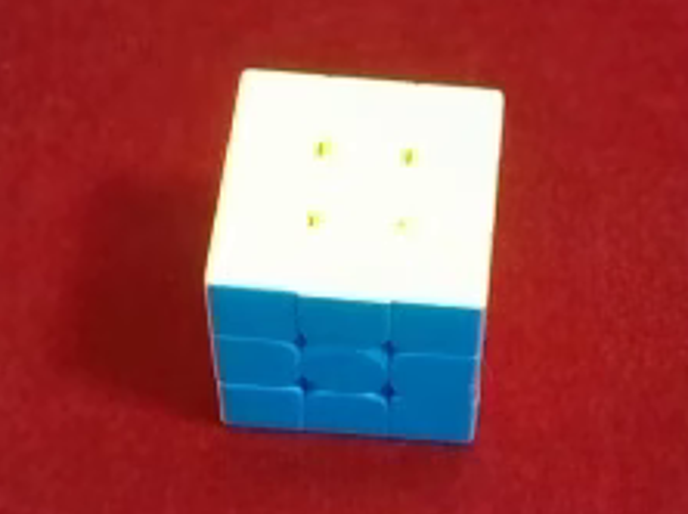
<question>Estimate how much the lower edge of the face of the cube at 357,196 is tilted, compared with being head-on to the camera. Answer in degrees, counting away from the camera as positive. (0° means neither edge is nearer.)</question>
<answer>-37</answer>
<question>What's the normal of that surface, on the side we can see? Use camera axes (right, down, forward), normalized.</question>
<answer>[0.00, -0.58, -0.82]</answer>
